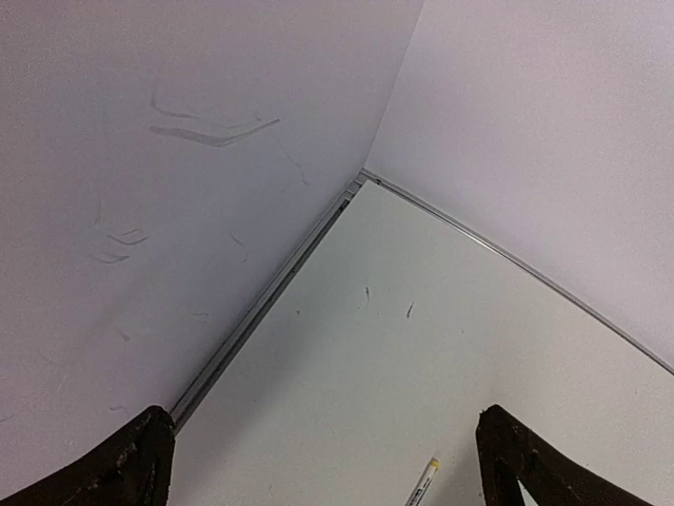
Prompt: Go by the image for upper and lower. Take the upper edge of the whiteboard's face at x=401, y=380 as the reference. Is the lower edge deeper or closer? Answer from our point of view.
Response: closer

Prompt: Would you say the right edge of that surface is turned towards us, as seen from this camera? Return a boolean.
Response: false

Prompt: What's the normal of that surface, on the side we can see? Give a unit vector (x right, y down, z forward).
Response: x=0.21, y=-0.56, z=-0.80

